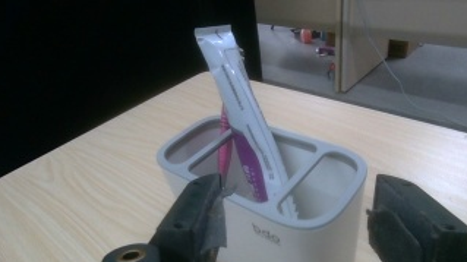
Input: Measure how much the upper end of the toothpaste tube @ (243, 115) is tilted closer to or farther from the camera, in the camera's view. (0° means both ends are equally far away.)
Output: closer by 11 deg
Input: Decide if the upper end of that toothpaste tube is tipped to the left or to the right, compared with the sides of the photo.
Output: left
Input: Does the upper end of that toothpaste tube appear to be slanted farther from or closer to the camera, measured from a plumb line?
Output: farther
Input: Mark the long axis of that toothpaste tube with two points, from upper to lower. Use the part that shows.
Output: (211, 23) and (273, 197)
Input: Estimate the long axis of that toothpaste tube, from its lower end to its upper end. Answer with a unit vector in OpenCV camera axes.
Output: [-0.34, -0.92, -0.22]
